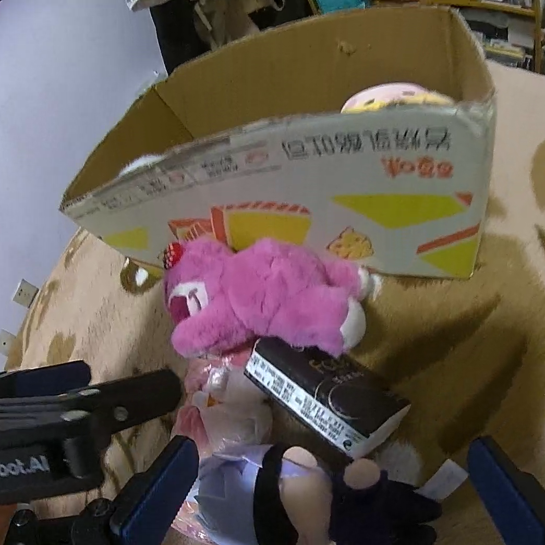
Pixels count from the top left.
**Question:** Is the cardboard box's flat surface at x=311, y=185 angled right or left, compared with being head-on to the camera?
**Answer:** Left

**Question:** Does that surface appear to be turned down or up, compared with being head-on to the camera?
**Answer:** Down

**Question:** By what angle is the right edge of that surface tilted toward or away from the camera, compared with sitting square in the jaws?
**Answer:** 9 degrees toward the camera

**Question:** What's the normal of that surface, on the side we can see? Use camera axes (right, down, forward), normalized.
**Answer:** (-0.22, 0.89, -0.41)

